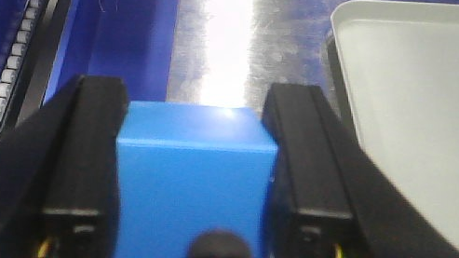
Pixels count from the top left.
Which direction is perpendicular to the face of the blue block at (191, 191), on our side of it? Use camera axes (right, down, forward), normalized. x=0.18, y=0.44, z=-0.88
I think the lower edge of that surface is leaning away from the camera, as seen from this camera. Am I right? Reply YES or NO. YES
